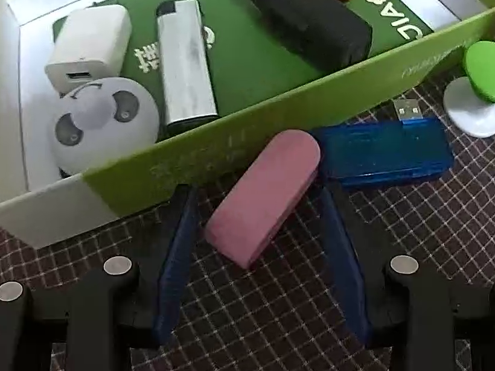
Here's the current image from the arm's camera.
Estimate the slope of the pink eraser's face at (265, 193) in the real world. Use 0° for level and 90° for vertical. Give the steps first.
Normal (right, down, forward): (-0.01, -0.26, -0.97)
Up: (-0.02, -0.39, -0.92)
Result: 8°.
